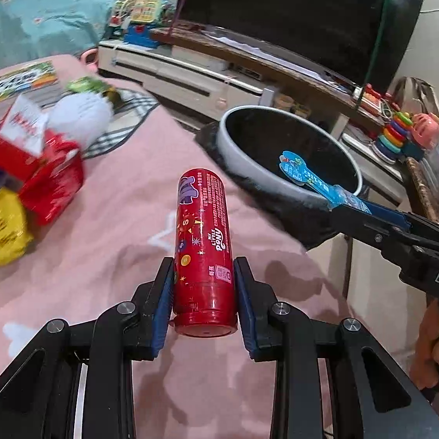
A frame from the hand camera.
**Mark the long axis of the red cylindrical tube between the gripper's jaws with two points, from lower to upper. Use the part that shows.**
(207, 337) and (200, 168)

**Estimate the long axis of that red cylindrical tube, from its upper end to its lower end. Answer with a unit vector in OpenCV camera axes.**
[0.08, 0.83, -0.56]

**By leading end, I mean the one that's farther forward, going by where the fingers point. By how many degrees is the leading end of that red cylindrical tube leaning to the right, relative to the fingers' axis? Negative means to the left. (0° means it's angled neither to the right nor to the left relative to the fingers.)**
-2

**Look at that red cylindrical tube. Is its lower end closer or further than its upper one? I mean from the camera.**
Closer

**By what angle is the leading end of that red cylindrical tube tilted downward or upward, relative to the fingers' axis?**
37° up

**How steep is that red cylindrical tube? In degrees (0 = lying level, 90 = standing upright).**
3°

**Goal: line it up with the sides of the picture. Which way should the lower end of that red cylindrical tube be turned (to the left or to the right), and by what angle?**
Turn it 2° left

